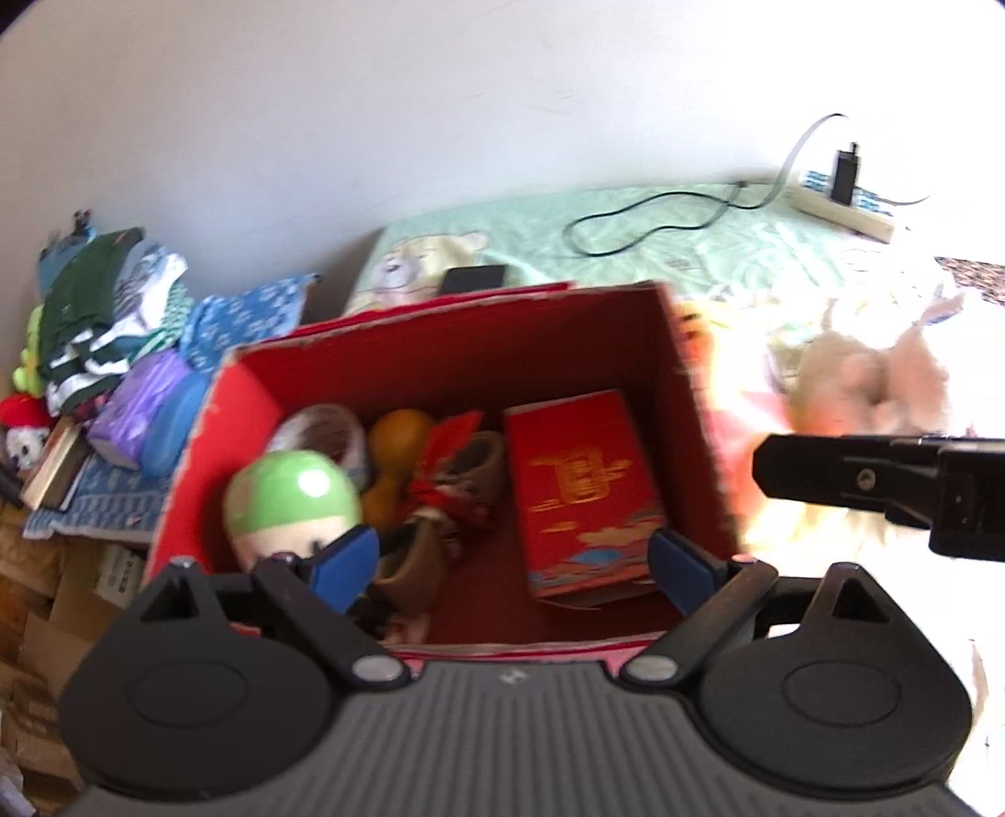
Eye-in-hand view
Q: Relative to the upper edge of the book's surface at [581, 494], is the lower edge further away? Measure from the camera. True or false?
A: false
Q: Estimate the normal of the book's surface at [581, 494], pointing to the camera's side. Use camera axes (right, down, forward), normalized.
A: x=-0.19, y=-0.62, z=-0.76
